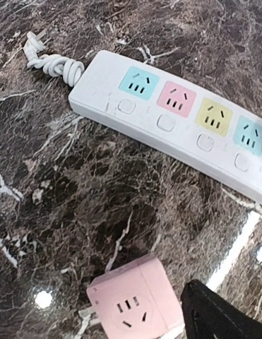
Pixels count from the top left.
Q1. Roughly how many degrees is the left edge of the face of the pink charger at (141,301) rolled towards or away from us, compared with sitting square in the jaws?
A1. 9° away

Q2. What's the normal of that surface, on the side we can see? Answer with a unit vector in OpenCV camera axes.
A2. x=0.02, y=-0.28, z=-0.96

